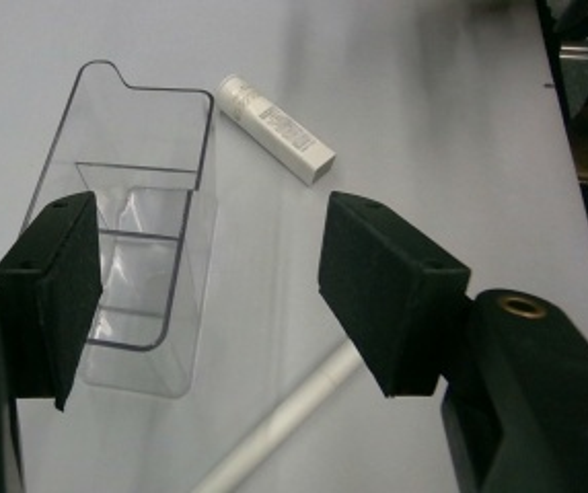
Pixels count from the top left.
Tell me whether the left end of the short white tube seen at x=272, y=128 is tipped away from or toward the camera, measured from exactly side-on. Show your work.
Ends: left x=220, y=84; right x=324, y=173
Axis, right to left (right, down, forward): x=-0.70, y=-0.69, z=0.17
Result: away from the camera
